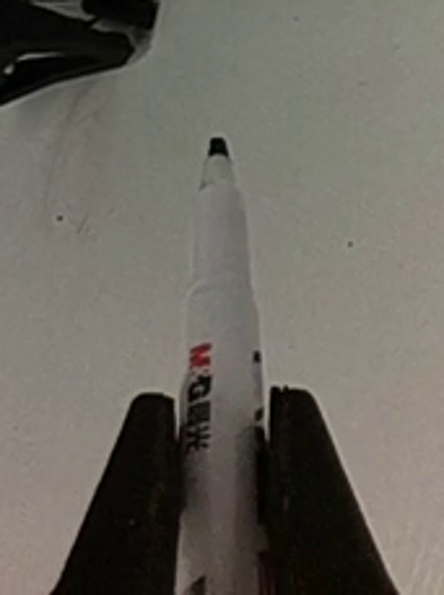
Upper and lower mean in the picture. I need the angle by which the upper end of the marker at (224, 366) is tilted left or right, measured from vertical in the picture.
right by 1°
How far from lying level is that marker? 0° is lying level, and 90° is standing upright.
32°
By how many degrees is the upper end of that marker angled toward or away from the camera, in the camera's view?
away by 49°
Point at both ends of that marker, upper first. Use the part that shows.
(226, 139) and (221, 594)
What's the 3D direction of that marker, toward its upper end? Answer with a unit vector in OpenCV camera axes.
[0.01, -0.65, 0.76]
